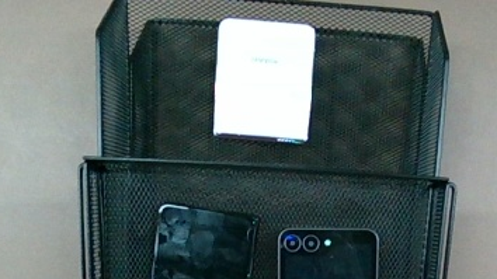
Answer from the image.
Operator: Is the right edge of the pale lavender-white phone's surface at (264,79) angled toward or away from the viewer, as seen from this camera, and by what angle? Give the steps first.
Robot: Normal (right, down, forward): [-0.06, 0.02, -1.00]
Result: 2 degrees toward the viewer
